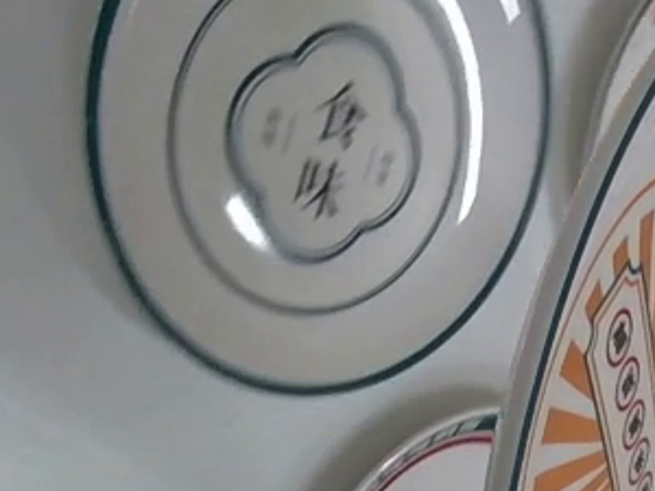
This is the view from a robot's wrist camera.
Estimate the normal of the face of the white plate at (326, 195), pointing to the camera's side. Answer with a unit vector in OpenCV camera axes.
x=0.53, y=0.31, z=-0.79
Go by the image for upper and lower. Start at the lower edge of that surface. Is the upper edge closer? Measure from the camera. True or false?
true
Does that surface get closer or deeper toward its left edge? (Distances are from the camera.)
closer
